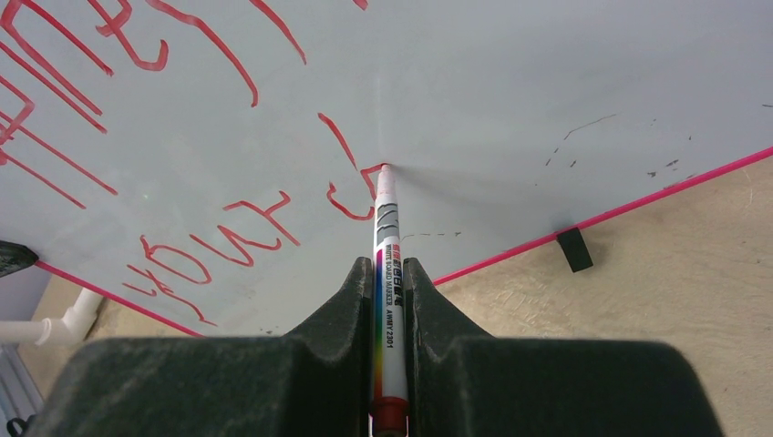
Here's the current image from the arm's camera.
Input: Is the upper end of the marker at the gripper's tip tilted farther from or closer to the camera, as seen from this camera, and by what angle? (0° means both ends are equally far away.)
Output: farther by 56 deg
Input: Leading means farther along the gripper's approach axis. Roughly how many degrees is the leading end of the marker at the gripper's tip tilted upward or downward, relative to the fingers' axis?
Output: down by 15 deg
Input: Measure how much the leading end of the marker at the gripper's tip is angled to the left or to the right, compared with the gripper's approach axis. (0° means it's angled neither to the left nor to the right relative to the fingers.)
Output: left by 1 deg
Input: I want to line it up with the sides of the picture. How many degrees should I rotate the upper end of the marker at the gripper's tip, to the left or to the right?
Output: turn it right by 1 deg
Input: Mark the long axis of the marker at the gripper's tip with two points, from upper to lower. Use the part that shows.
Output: (385, 164) and (390, 436)
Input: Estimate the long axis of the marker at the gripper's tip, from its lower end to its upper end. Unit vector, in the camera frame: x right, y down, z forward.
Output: x=-0.01, y=-0.51, z=0.86
